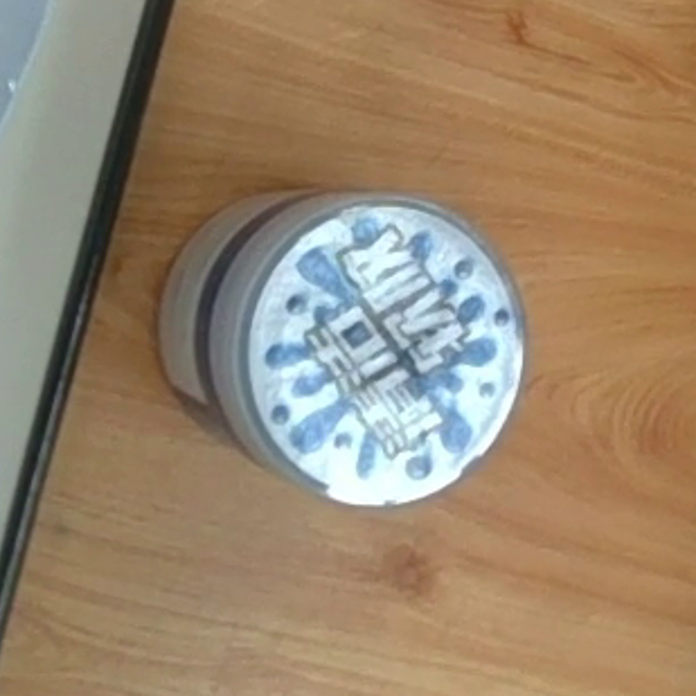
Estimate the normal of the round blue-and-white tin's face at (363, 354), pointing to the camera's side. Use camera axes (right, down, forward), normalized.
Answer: [0.33, 0.09, -0.94]
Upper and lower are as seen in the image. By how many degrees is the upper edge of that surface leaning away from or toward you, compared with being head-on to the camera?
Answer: 6 degrees toward.
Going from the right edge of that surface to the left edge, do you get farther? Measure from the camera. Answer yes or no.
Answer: No.
